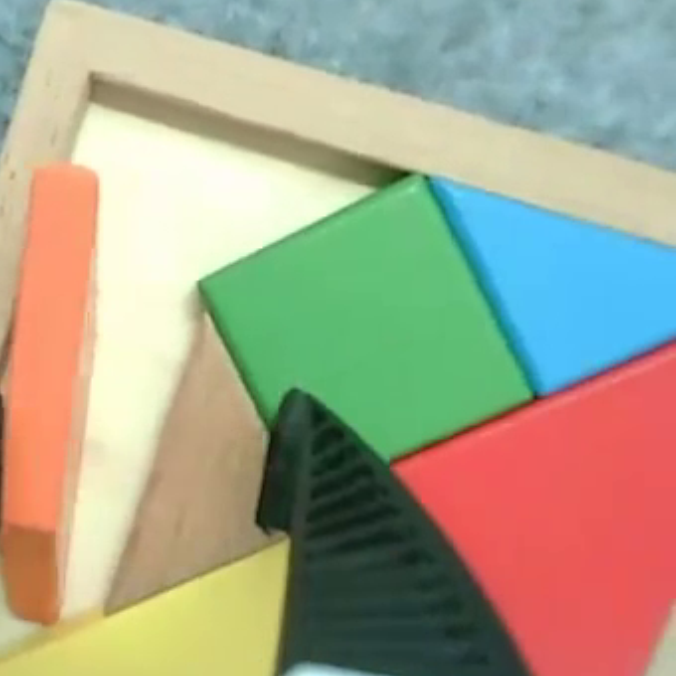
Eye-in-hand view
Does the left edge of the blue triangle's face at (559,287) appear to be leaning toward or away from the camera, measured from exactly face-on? Toward
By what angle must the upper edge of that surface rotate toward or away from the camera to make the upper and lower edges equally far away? Turn it 3° away from the camera
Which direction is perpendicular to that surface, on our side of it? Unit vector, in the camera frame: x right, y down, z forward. [0.16, 0.10, -0.98]
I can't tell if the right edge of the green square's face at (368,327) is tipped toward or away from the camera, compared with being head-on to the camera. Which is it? Away
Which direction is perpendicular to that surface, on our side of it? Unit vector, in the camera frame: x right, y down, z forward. [0.14, 0.12, -0.98]
